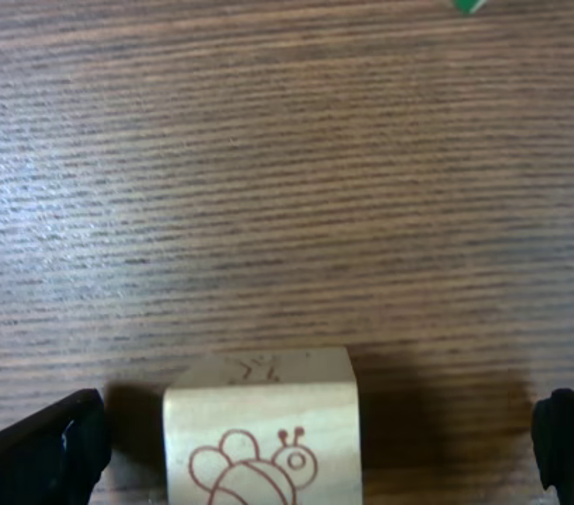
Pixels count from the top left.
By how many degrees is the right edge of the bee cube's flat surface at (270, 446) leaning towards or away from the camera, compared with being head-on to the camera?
5 deg towards
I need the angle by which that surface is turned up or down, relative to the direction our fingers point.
24 deg up
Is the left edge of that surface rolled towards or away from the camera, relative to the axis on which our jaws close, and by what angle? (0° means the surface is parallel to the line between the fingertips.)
2 deg towards
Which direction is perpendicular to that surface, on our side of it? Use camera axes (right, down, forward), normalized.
x=-0.06, y=0.03, z=-1.00
